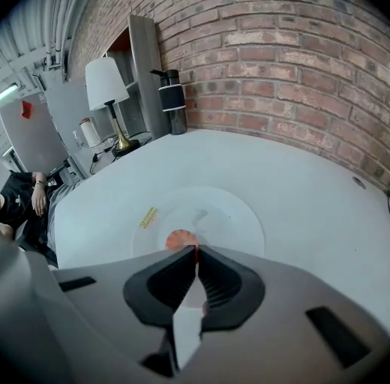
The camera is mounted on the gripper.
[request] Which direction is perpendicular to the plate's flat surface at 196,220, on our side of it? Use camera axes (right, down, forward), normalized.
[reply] x=-0.07, y=-0.67, z=-0.74
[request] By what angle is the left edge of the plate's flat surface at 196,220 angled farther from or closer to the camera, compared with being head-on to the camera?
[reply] Farther by 4 deg.
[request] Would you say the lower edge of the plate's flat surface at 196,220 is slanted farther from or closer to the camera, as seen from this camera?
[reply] Closer.
